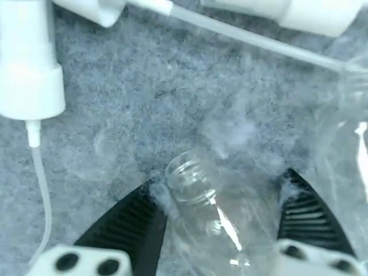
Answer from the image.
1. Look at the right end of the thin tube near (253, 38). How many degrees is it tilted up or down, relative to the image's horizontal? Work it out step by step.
Ends: right (342, 68); left (171, 11)
Result: 19 degrees down
